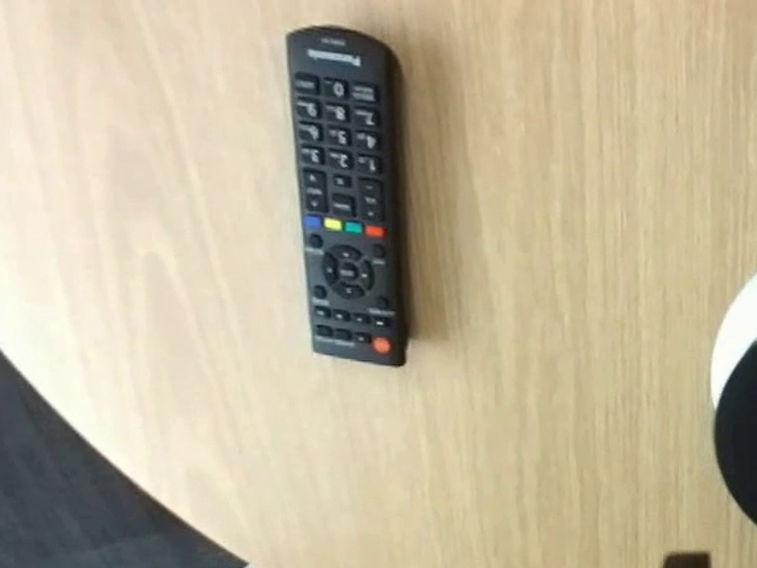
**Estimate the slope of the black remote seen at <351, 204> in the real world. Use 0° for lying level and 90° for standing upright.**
1 deg

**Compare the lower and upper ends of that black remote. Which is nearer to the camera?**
upper

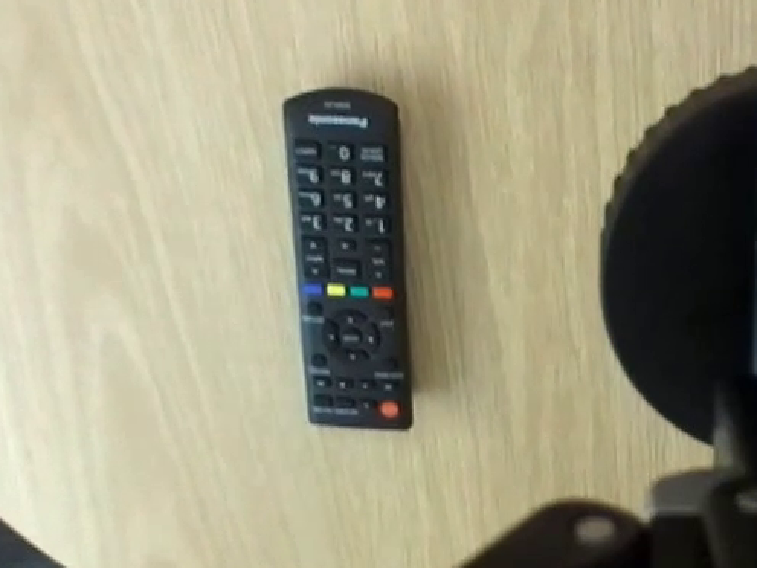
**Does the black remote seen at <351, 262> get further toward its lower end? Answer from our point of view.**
yes

